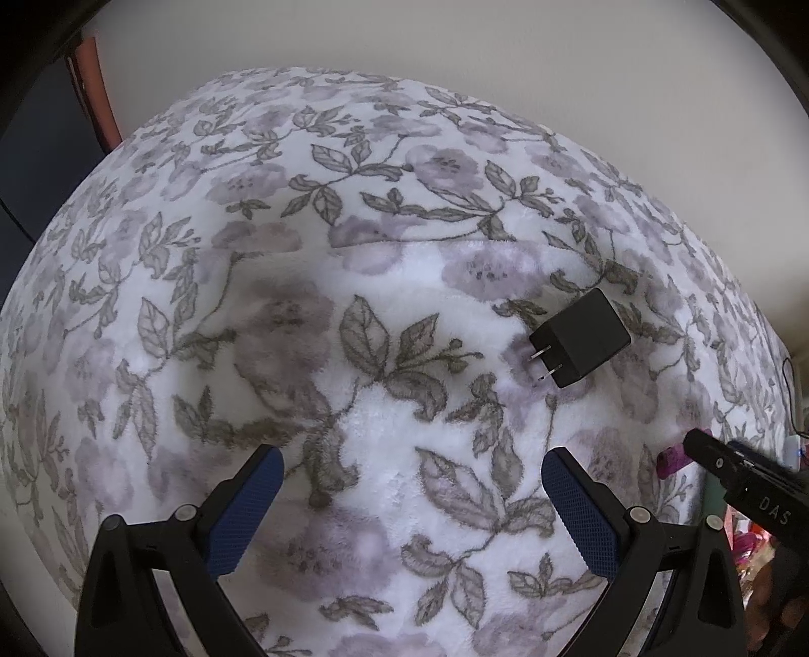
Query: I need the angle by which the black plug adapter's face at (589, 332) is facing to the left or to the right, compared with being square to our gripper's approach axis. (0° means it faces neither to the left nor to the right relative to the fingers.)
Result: 0°
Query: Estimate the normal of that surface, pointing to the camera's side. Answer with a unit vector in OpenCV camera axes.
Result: x=0.00, y=-0.37, z=-0.93
